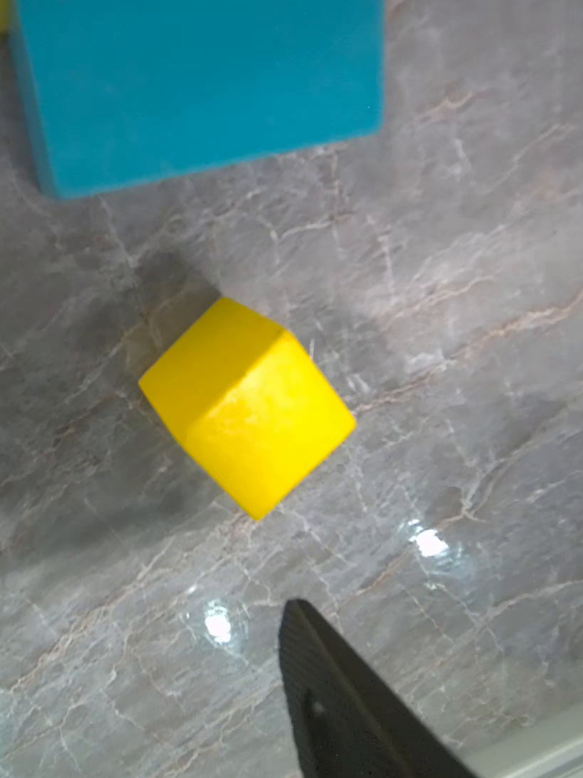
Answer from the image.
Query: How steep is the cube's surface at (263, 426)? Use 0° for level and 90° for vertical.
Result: 4 degrees
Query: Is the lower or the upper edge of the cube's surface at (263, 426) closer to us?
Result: Upper
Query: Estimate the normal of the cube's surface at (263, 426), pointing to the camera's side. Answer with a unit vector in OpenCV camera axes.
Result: [0.48, 0.35, -0.80]
